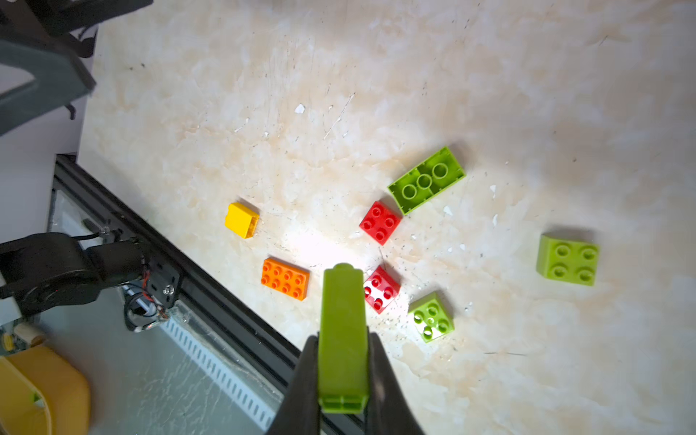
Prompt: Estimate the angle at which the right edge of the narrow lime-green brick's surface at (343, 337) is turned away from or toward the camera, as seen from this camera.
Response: Away from the camera by 2°

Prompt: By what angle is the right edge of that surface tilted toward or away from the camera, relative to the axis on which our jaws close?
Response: Away from the camera by 2°

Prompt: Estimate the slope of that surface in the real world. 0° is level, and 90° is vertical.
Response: 52°

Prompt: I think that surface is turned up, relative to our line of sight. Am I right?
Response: Yes

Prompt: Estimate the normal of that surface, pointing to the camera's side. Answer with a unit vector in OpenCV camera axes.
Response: [0.05, -0.67, -0.74]

